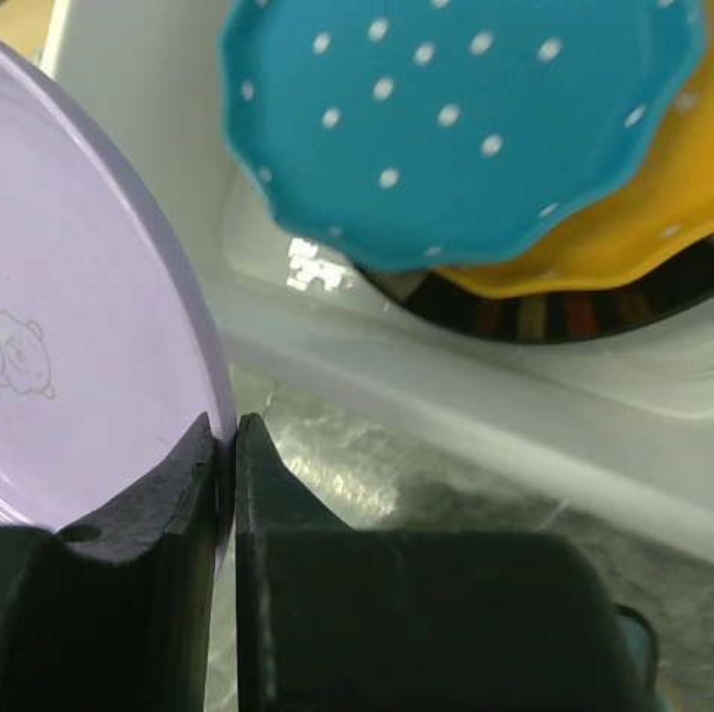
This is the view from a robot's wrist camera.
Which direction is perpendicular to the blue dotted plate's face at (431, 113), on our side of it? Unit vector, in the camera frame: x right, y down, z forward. (-0.19, -0.02, -0.98)
